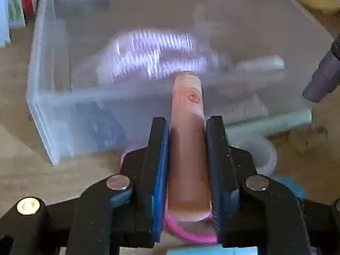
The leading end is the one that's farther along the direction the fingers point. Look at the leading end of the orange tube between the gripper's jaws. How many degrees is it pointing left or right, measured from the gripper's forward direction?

0 degrees.

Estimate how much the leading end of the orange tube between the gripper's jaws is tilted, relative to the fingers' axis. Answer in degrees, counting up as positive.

21

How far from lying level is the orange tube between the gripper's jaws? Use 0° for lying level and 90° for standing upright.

4 degrees.

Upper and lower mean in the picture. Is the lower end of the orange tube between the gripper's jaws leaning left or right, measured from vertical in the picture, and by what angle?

0 degrees.

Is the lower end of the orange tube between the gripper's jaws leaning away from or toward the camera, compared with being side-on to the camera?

Toward.

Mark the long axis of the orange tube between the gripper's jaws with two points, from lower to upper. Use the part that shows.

column 187, row 221 and column 188, row 72

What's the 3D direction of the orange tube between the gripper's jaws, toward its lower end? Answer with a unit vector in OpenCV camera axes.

x=-0.05, y=0.77, z=-0.63

